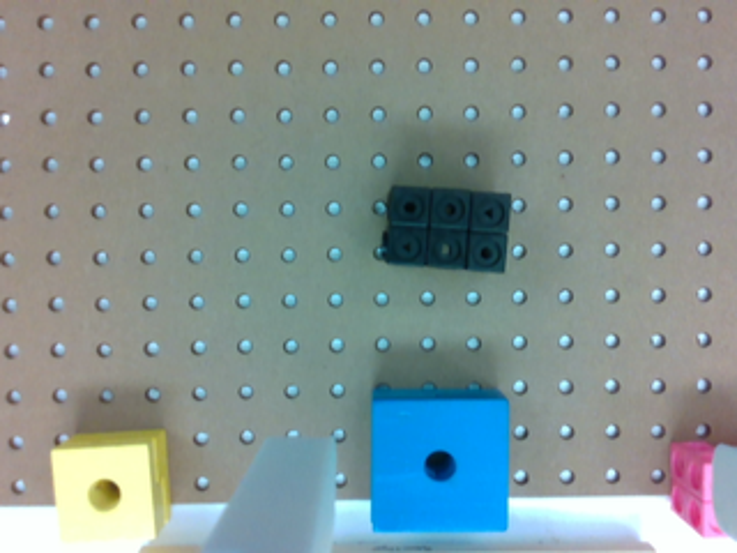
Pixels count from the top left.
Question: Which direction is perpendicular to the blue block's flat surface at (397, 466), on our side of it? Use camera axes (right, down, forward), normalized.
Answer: x=0.00, y=0.06, z=-1.00

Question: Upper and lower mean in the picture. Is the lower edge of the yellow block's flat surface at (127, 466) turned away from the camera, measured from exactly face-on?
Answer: yes

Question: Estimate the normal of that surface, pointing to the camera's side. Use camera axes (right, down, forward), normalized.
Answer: x=0.02, y=0.08, z=-1.00

